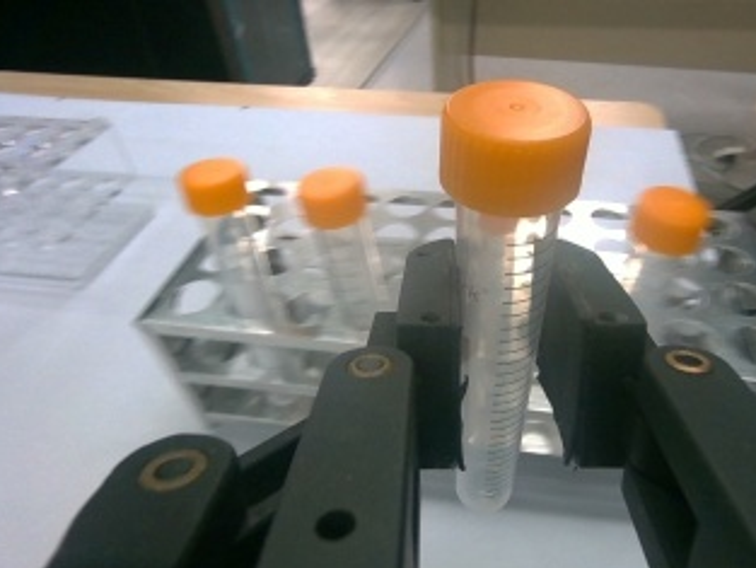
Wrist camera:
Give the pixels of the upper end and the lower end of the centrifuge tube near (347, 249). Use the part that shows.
(324, 168) and (369, 328)
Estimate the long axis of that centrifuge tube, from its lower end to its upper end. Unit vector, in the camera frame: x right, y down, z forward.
[-0.17, -0.71, -0.68]
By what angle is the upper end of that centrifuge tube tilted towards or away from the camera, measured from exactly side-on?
Towards by 39 deg.
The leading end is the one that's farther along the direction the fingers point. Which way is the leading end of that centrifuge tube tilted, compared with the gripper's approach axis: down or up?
Down.
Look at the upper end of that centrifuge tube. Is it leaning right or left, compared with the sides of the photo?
Left.
